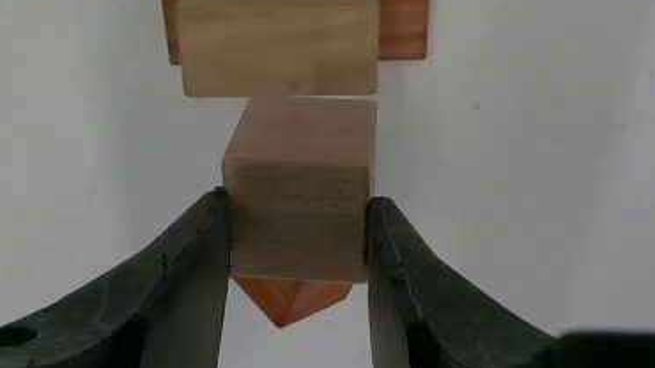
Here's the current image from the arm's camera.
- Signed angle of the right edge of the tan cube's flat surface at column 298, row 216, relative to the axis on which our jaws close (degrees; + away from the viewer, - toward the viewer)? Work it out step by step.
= Normal (right, down, forward): (-0.09, 0.54, -0.83)
Line between the fingertips: (1.00, 0.00, -0.01)
Result: -5
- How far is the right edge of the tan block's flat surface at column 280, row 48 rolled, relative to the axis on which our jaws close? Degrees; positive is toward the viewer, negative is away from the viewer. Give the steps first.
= Normal (right, down, forward): (0.02, 0.55, -0.84)
Line between the fingertips: (1.00, 0.00, -0.01)
Result: -1
